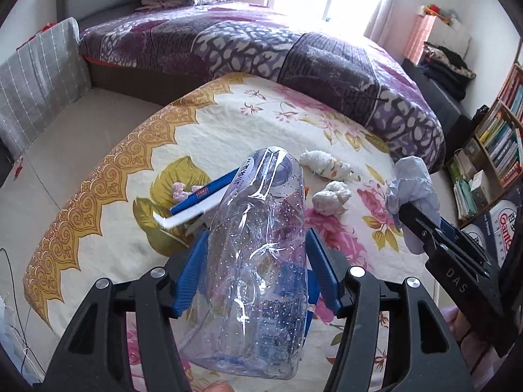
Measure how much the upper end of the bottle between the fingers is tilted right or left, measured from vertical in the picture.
8° right

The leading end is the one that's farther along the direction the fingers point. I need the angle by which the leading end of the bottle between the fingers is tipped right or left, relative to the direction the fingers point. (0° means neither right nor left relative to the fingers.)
9° right

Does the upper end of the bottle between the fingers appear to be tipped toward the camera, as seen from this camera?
No

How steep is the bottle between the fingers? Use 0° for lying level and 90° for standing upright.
7°

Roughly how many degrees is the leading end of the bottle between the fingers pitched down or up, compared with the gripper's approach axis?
32° up

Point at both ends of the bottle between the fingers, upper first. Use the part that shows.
(x=273, y=146) and (x=240, y=375)

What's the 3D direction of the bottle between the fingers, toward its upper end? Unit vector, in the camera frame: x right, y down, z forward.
x=0.12, y=-0.77, z=0.63

